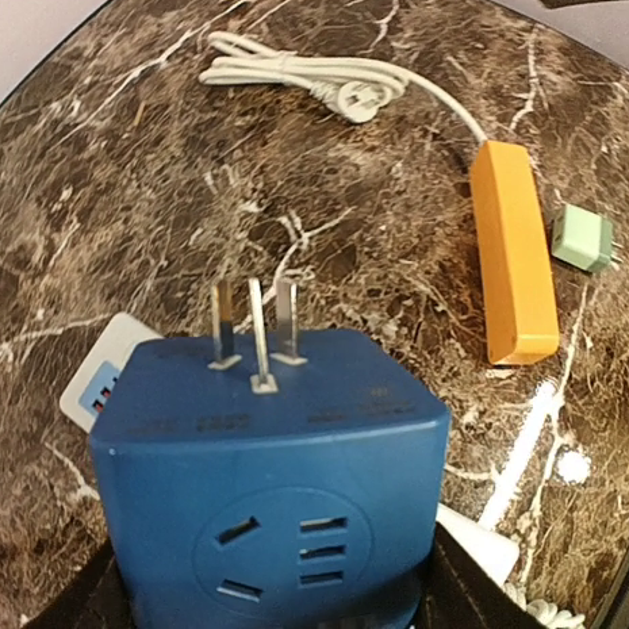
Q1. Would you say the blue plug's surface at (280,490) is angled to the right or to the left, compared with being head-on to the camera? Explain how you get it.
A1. Normal (right, down, forward): [0.20, 0.23, -0.95]
Result: Right.

